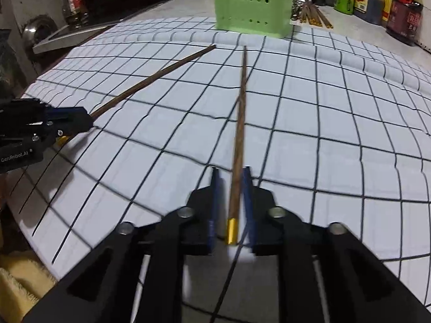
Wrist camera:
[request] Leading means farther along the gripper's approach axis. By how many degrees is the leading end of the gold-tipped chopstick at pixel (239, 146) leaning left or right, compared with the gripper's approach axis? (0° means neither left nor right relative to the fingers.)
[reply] right by 6 degrees
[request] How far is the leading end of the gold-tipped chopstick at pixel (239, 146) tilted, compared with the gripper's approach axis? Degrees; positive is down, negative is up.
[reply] -31
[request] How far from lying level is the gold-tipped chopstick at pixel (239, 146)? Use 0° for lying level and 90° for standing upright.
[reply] 1 degree
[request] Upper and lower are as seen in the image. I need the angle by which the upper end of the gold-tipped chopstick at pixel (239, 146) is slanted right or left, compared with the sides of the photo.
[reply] right by 4 degrees
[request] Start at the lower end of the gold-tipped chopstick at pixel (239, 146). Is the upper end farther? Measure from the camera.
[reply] yes
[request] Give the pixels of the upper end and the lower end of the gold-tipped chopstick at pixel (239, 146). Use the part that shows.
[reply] (245, 46) and (231, 244)
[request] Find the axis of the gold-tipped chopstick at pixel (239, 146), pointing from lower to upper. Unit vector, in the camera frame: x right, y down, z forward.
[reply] (0.13, -0.82, 0.55)
